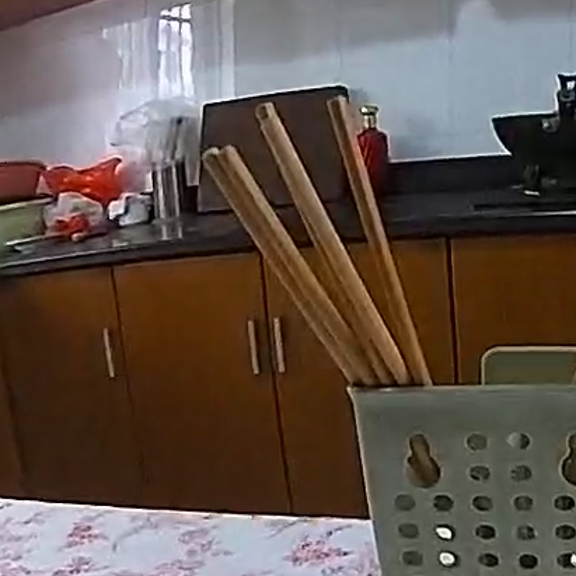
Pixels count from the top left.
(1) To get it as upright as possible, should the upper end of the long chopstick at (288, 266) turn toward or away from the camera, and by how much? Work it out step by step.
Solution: Ends: upper (214, 144); lower (367, 387)
Axis, lower to upper (right, down, forward): (-0.53, -0.79, -0.32)
Up: (-0.10, -0.99, -0.13)
Result: Turn it away from the camera by 14 degrees
